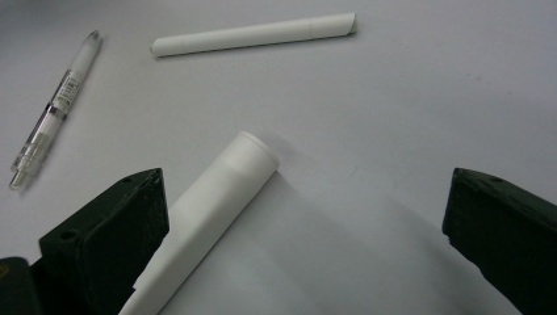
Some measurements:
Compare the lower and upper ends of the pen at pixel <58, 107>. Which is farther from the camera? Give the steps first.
Ends: lower <13, 189>; upper <99, 32>
Axis, upper to lower (right, down, forward): x=-0.01, y=0.85, z=-0.52
Result: The upper end.
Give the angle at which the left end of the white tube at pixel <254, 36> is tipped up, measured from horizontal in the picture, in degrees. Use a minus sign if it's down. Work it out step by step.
Ends: left <151, 49>; right <355, 23>
Result: -7
